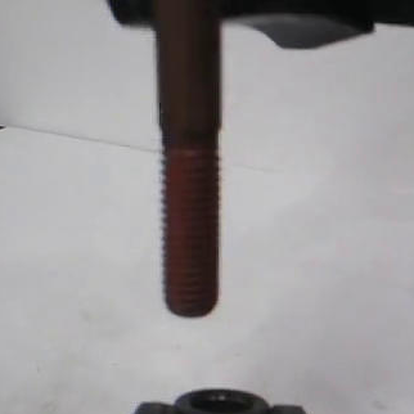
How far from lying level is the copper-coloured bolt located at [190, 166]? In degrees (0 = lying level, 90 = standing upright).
75 deg
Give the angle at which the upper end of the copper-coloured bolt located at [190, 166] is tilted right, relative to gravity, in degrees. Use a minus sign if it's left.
-1
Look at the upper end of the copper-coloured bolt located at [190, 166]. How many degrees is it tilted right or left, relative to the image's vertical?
0 deg
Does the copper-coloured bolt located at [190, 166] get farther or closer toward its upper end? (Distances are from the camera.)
closer
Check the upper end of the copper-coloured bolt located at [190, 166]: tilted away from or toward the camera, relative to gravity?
away
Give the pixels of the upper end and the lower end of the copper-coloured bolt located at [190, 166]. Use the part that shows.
[189, 0] and [190, 316]
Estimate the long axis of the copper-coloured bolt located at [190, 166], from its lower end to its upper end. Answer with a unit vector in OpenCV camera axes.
[0.01, -0.98, -0.20]
